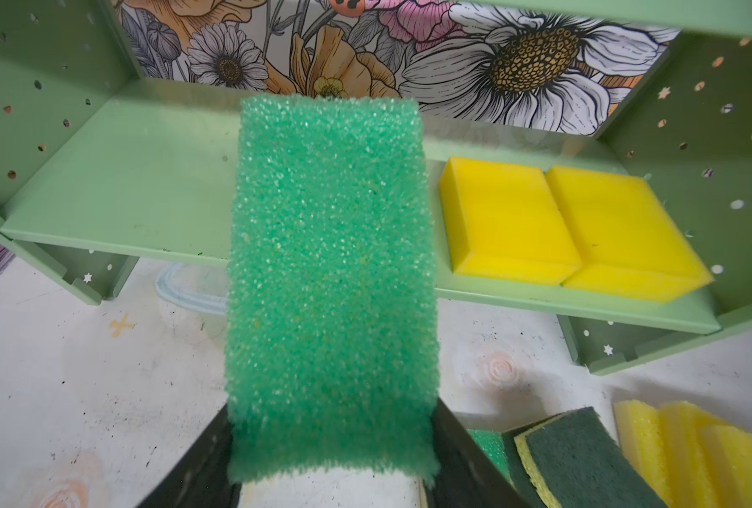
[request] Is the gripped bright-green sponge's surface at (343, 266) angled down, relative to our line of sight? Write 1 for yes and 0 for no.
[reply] 0
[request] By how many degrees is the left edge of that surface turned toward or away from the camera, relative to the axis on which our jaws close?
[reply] 1° away
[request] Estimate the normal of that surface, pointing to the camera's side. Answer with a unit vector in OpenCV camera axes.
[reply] [0.14, -0.22, -0.97]
